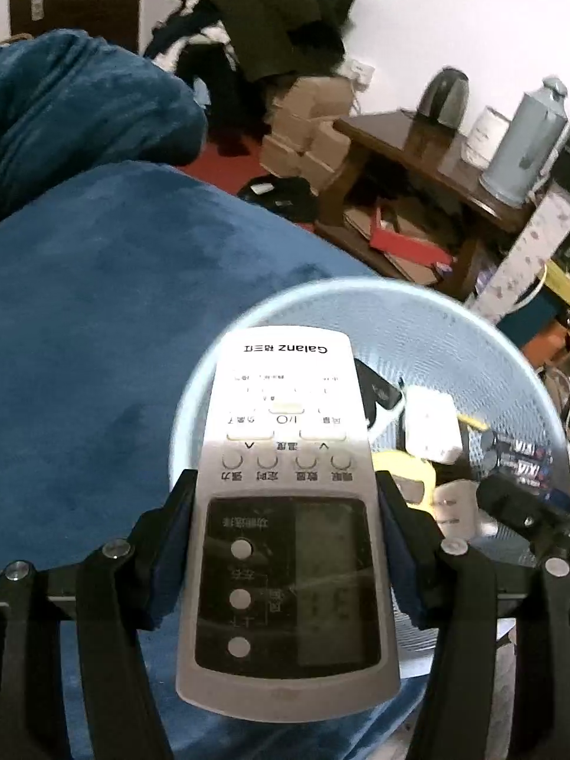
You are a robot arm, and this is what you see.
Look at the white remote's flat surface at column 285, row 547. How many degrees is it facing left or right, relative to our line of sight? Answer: left by 1°
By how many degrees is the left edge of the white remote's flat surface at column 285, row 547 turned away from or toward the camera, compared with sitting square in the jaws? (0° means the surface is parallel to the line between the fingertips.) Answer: away from the camera by 1°
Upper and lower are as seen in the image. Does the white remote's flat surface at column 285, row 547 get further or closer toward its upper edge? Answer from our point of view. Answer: further
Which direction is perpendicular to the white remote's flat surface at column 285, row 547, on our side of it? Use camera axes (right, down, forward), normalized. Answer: [-0.01, -0.69, -0.72]
